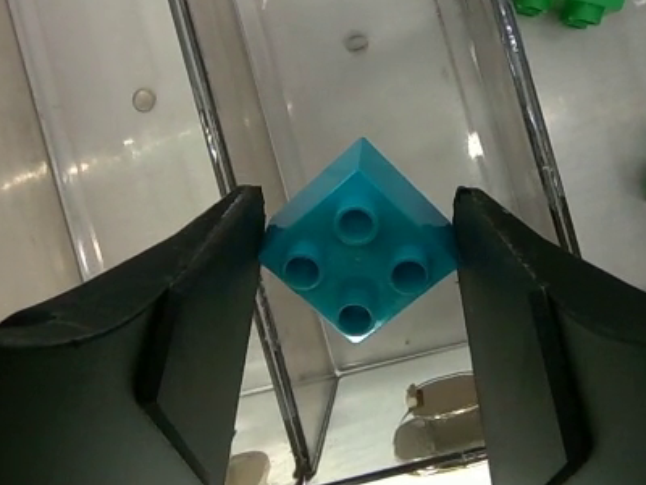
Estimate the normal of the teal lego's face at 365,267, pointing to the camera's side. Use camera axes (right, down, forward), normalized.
[-0.12, 0.39, -0.91]
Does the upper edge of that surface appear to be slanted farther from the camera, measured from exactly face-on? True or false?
False
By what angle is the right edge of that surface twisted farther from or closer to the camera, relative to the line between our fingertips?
3 degrees closer
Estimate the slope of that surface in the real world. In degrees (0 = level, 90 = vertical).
11 degrees
